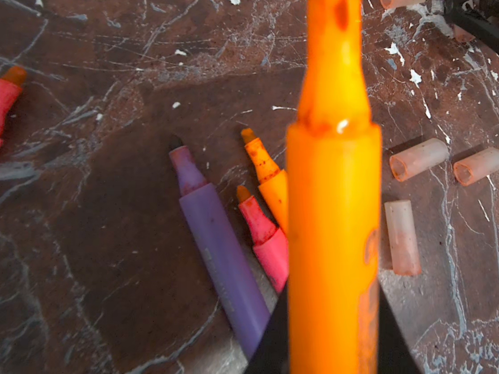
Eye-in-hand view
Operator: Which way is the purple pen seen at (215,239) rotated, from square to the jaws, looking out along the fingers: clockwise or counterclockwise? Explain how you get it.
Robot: Ends: upper (172,142); lower (262,346)
Axis, lower to upper (right, down, forward): [-0.46, -0.89, 0.00]
Fingers: [0.21, -0.65, 0.73]
Result: counterclockwise
